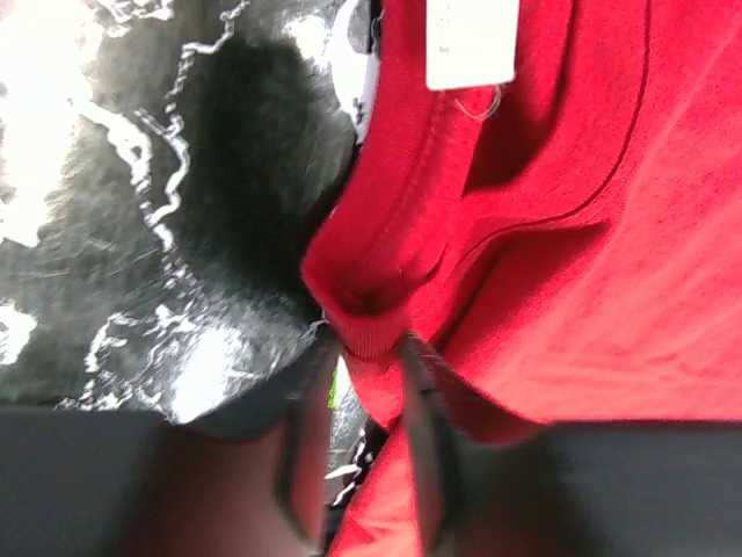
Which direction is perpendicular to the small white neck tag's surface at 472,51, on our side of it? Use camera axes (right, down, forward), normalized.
[0.21, 0.52, -0.83]
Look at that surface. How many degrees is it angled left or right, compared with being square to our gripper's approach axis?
13 degrees right
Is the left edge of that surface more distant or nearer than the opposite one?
nearer
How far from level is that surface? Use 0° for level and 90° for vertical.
8 degrees
